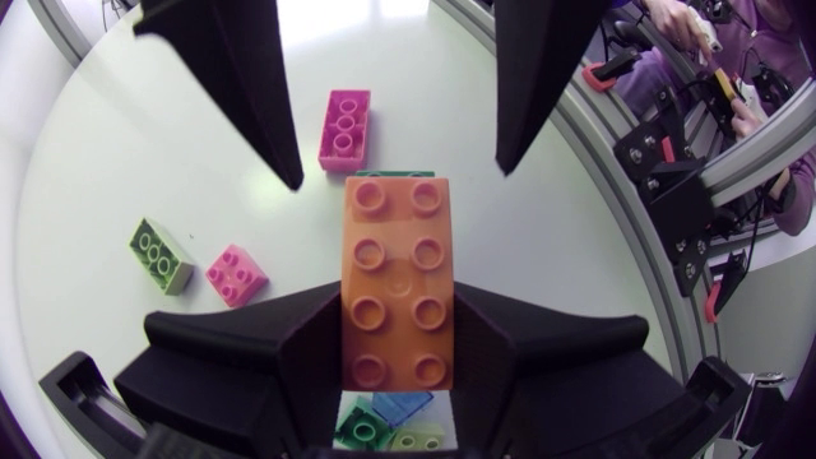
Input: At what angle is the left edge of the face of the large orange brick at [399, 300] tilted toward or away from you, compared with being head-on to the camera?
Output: 1 degree toward me
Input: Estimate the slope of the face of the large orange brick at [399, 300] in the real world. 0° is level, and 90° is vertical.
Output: 2 degrees
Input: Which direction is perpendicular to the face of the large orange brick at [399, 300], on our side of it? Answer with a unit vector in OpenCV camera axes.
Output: x=0.05, y=-0.25, z=-0.97
